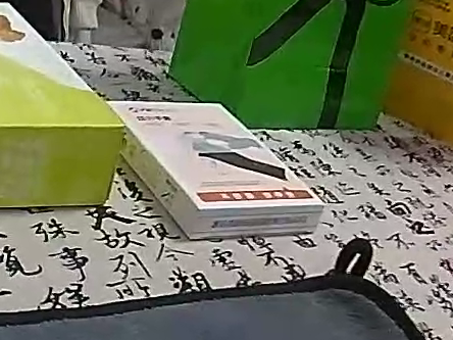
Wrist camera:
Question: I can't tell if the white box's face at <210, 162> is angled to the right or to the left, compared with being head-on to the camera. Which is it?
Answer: to the right

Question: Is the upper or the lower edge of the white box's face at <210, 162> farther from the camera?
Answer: the upper edge

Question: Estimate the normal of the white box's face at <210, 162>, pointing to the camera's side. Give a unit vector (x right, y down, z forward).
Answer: (0.29, -0.86, -0.43)

